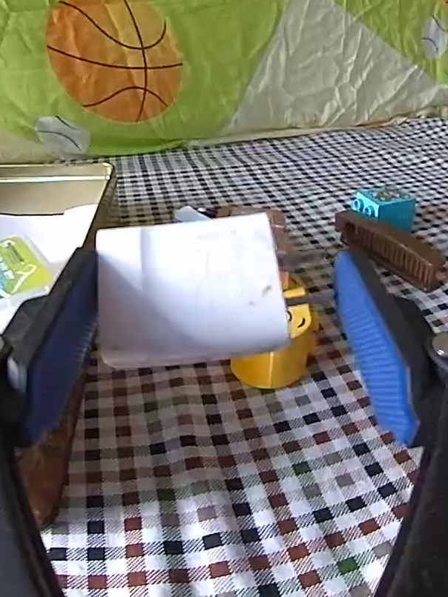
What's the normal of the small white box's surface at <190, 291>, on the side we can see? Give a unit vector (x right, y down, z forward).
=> x=0.01, y=-0.21, z=-0.98
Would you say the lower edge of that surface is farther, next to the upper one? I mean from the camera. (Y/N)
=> N
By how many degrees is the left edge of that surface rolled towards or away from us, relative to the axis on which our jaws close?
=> 1 degree away
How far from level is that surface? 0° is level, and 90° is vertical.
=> 43 degrees
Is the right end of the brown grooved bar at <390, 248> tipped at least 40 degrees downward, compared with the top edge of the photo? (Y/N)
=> N
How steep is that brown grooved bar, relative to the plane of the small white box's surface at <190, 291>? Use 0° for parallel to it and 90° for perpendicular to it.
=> 40 degrees
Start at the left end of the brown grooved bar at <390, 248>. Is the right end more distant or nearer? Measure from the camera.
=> nearer
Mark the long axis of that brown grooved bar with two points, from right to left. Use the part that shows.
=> <446, 280> and <334, 216>
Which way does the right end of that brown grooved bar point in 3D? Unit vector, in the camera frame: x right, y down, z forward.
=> x=0.42, y=0.50, z=-0.76
